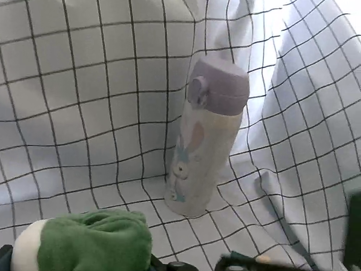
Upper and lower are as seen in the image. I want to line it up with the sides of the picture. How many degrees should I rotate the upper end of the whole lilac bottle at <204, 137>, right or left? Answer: turn it 17° left
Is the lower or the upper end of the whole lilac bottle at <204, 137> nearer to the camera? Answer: the upper end
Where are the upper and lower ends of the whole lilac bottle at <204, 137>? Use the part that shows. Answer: <224, 59> and <178, 214>
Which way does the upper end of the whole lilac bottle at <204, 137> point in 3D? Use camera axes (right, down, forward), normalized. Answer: x=0.22, y=-0.84, z=-0.49
